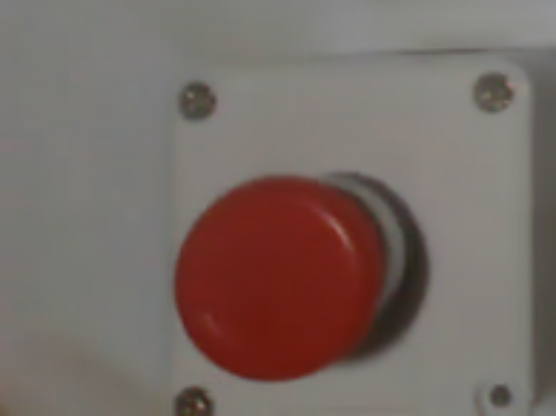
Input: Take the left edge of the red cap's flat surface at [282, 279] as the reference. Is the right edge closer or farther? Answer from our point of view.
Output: Closer
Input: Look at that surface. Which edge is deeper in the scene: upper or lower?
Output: The lower edge
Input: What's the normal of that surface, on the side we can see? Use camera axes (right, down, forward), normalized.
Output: x=-0.41, y=0.12, z=-0.90
